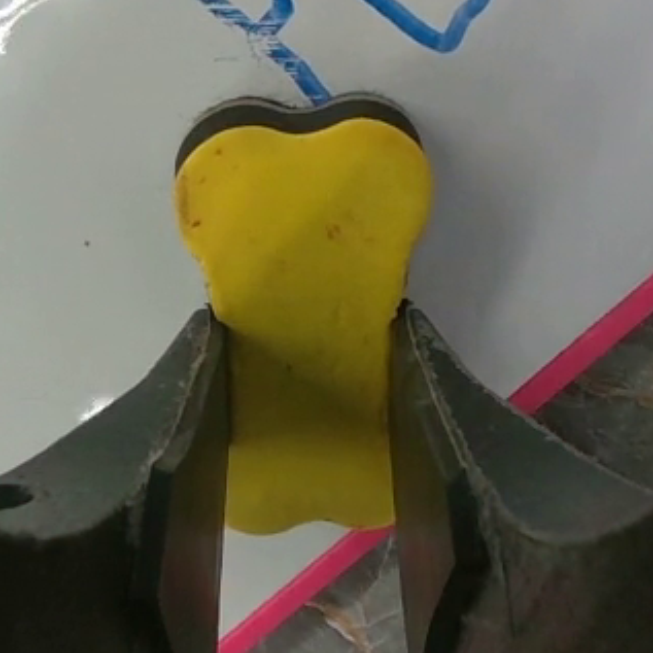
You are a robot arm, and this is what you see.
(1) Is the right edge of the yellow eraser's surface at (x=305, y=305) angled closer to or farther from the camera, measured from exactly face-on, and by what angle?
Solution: 4 degrees farther
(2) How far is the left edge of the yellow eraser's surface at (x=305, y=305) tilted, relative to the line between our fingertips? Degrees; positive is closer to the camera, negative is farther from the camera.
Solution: 4
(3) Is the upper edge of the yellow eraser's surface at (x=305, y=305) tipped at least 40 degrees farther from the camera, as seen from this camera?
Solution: no
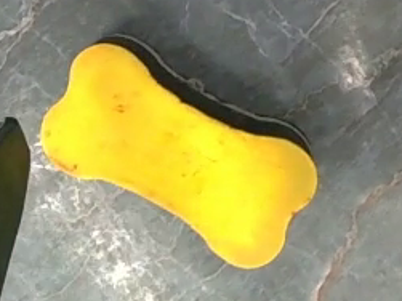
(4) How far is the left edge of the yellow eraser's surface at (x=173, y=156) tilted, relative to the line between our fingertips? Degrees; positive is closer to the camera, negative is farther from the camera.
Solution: -3
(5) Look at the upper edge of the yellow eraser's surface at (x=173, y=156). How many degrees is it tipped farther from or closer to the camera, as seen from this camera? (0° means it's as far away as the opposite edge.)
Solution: 12 degrees closer
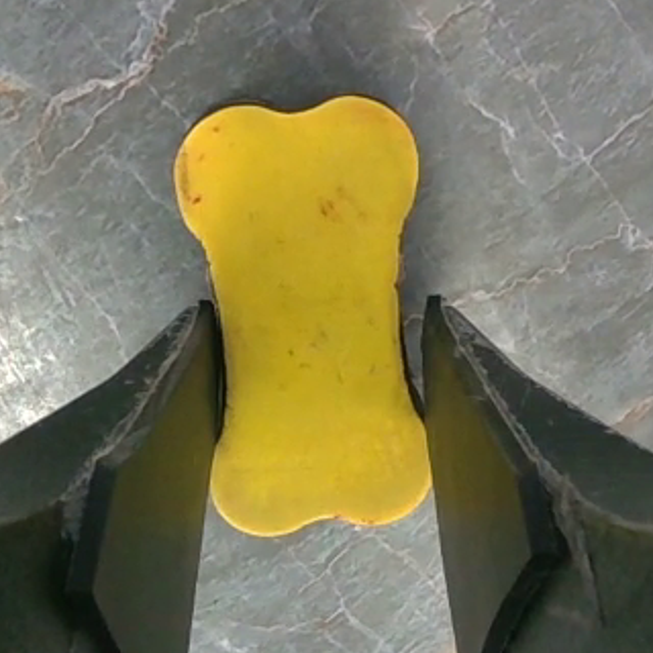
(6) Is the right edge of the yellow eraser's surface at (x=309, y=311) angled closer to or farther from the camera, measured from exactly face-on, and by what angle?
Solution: 2 degrees farther
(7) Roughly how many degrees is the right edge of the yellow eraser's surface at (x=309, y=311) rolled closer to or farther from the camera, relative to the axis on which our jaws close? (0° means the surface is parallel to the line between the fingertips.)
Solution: 3 degrees farther
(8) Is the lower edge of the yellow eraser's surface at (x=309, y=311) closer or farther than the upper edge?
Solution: farther
